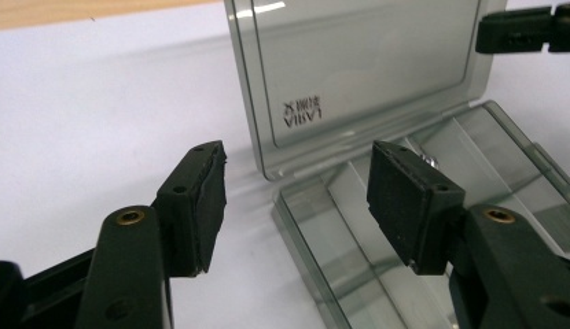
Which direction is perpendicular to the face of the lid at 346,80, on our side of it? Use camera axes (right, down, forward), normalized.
[0.48, 0.40, -0.78]
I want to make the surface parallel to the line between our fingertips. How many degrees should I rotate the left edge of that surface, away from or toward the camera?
Turn it away from the camera by 28°
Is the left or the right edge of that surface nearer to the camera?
Left
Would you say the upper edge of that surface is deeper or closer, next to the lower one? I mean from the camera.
Closer
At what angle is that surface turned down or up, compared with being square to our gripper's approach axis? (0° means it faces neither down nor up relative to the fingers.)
Down by 9°
